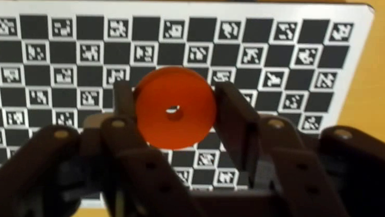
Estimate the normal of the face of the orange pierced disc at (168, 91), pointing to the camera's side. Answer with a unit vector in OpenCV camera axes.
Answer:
[0.21, 0.35, -0.91]
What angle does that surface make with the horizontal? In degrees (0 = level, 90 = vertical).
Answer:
9 degrees.
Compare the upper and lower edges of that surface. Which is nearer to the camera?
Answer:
Upper.
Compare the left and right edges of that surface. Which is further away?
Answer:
Right.
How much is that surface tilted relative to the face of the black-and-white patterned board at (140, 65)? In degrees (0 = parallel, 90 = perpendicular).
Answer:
14 degrees.
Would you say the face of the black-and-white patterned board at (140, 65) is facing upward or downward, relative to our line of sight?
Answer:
Down.
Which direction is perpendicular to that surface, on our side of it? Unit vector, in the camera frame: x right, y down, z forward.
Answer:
[0.19, 0.57, -0.80]
